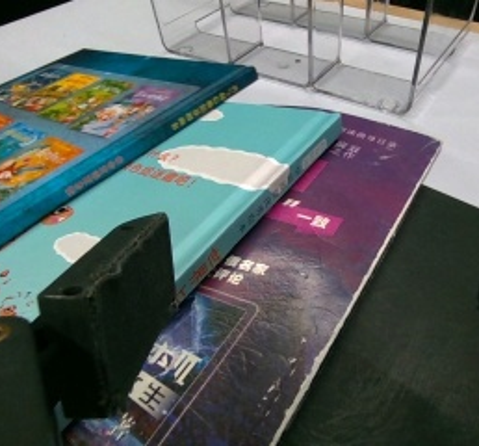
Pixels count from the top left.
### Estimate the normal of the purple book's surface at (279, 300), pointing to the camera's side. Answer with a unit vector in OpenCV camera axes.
x=-0.12, y=-0.68, z=-0.73

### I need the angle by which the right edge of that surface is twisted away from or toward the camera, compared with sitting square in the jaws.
2 degrees toward

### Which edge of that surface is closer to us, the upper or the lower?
lower

